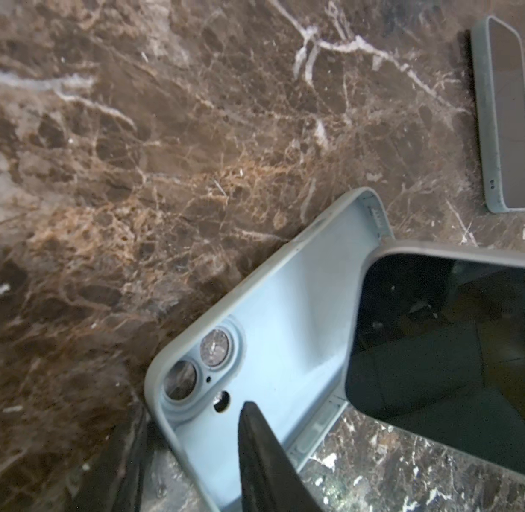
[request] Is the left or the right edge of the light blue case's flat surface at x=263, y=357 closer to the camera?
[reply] left
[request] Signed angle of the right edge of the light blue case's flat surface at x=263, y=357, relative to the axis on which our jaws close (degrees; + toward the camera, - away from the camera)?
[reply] -26
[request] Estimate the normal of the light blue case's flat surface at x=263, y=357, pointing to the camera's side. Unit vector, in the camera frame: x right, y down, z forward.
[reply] (0.66, -0.02, -0.75)
